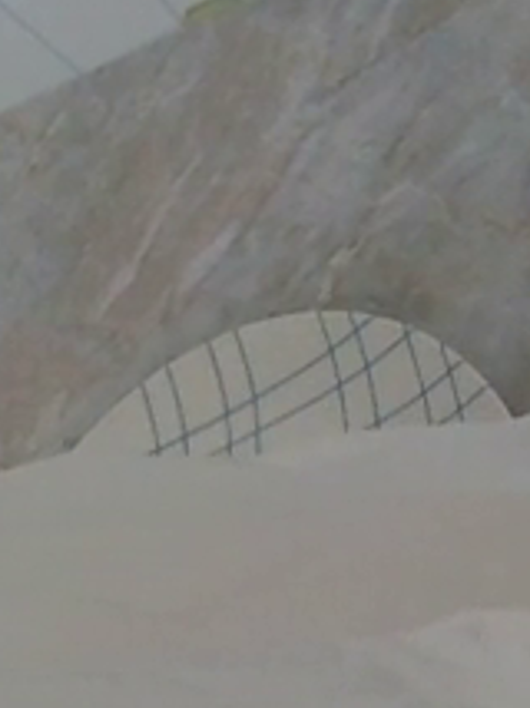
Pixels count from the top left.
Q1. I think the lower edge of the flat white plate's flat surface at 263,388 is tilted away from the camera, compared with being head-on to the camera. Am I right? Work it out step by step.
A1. Normal (right, down, forward): [-0.66, -0.32, -0.68]
Result: No

